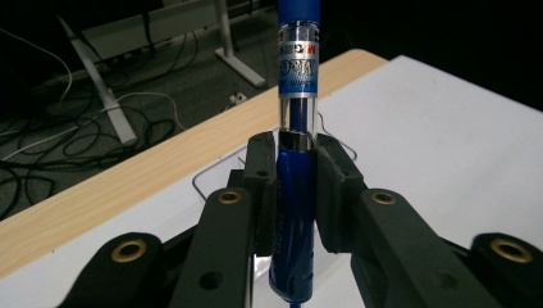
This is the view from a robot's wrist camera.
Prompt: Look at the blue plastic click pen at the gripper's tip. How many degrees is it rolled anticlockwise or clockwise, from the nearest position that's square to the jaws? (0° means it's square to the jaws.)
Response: Clockwise by 1 degree.

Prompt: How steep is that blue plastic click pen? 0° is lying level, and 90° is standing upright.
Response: 45 degrees.

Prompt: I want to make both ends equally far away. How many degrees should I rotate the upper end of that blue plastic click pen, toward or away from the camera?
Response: Turn it away from the camera by 4 degrees.

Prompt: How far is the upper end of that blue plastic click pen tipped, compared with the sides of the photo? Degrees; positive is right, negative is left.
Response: 1

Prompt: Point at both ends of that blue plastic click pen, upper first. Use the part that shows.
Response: (298, 0) and (293, 306)

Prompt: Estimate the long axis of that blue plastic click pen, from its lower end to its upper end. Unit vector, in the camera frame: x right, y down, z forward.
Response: x=0.01, y=-1.00, z=-0.05

